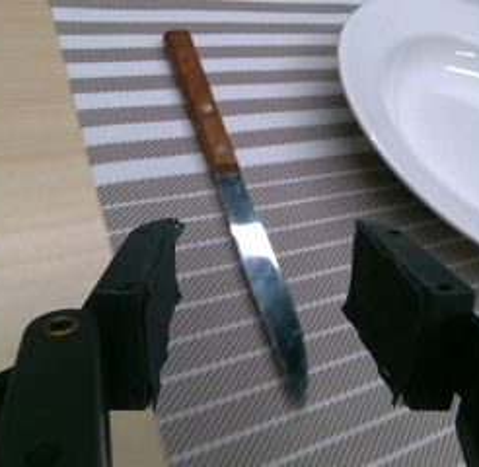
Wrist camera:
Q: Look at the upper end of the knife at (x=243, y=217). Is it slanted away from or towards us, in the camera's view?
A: away from us
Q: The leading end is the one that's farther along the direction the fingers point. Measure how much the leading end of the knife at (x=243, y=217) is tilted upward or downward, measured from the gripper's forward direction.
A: 48 degrees upward
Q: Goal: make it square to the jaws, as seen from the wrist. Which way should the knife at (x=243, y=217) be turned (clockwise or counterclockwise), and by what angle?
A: turn it 23 degrees clockwise
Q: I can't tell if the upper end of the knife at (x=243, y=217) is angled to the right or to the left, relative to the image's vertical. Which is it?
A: to the left
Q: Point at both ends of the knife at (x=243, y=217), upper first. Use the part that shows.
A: (x=173, y=29) and (x=310, y=401)
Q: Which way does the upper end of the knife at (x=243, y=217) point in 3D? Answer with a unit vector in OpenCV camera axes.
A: (-0.31, -0.87, 0.39)
